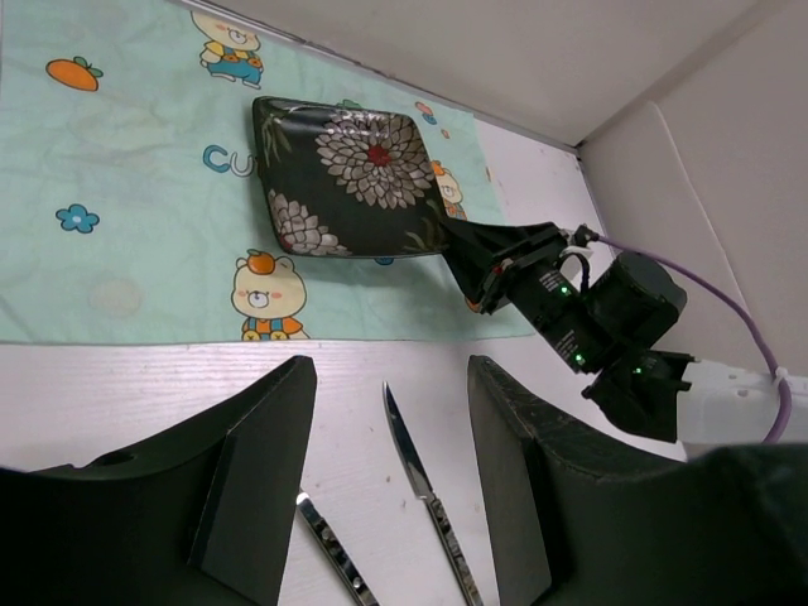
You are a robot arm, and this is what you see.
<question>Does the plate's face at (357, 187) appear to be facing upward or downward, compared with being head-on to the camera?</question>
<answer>Up.</answer>
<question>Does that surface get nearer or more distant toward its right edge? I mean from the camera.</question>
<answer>More distant.</answer>
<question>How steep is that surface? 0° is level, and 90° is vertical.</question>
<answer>15 deg.</answer>
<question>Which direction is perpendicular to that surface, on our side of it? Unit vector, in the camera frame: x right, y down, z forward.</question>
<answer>(0.35, -0.44, -0.83)</answer>
